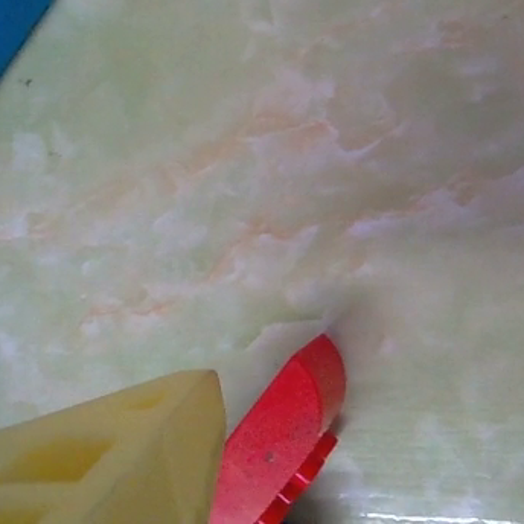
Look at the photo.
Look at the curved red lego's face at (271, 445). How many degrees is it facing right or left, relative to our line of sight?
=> 19° left
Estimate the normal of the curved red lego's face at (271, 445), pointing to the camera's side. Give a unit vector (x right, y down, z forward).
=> (-0.34, 0.05, -0.94)
